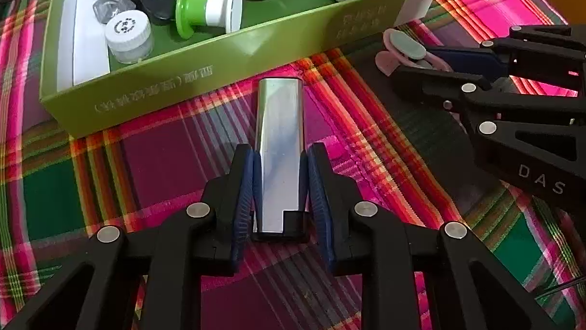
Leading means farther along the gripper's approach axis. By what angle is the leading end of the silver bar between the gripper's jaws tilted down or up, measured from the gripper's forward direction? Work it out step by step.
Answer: Ends: upper column 278, row 77; lower column 285, row 242
Axis, lower to upper (right, down, forward): (-0.06, -0.94, 0.34)
Fingers: (-0.06, -0.54, 0.84)
Result: up by 37°
